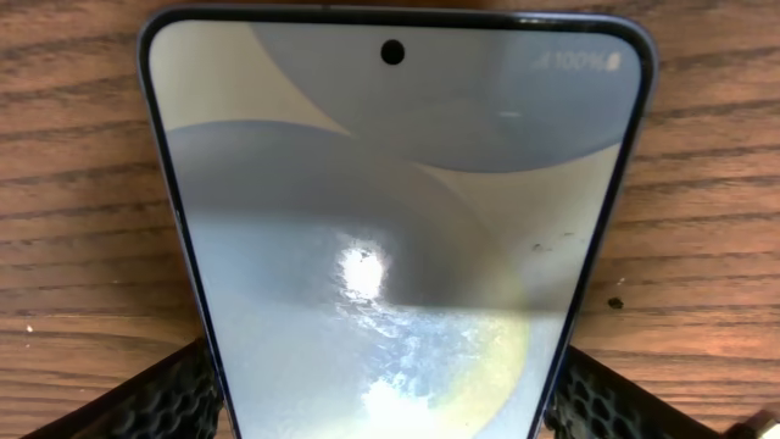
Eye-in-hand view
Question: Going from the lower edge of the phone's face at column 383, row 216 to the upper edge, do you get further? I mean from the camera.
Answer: No

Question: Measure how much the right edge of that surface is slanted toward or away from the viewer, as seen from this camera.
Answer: Toward by 2 deg

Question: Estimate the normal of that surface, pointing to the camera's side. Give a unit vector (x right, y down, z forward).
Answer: (-0.02, 0.46, -0.89)

